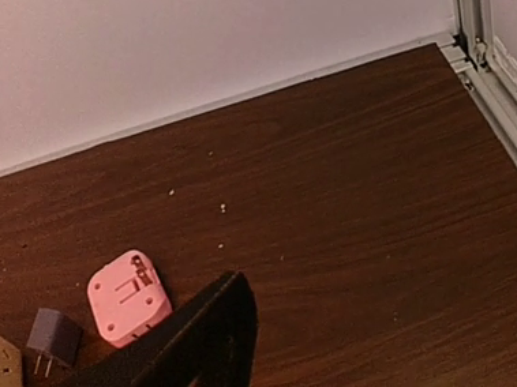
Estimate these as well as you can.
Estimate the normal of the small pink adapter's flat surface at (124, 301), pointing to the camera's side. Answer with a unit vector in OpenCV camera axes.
x=-0.37, y=-0.61, z=-0.70
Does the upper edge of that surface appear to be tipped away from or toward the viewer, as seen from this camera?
away
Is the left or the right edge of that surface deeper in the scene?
left
